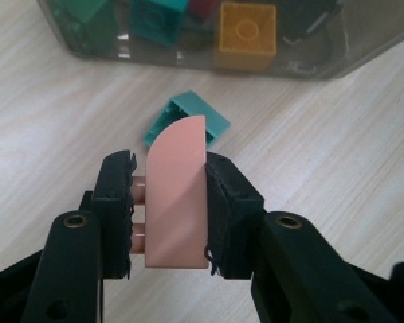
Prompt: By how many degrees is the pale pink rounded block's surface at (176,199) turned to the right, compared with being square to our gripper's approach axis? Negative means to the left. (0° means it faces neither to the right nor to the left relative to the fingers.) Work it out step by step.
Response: Normal (right, down, forward): x=0.12, y=-0.24, z=-0.96
Fingers: x=-0.20, y=-0.30, z=0.93
Result: -6

